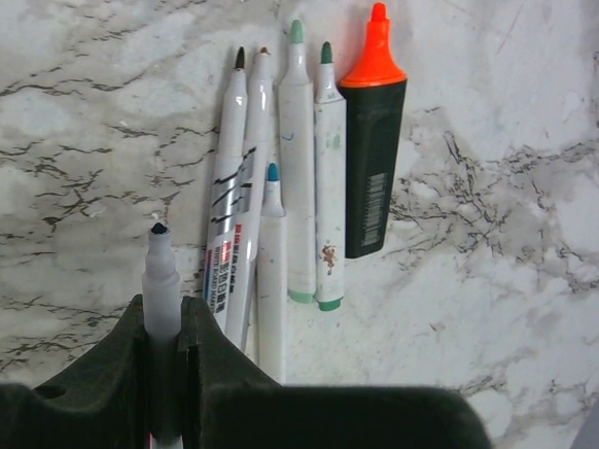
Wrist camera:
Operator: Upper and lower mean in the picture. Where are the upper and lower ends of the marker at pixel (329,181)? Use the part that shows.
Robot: (328,42) and (330,310)
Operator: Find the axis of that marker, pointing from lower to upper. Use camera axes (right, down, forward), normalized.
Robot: (-0.04, -0.92, -0.39)
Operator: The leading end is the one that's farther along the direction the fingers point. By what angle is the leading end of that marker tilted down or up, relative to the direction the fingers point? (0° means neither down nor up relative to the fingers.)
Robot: up by 65°
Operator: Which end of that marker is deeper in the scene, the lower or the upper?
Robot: the lower end
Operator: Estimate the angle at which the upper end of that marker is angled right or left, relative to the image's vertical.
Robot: 0°
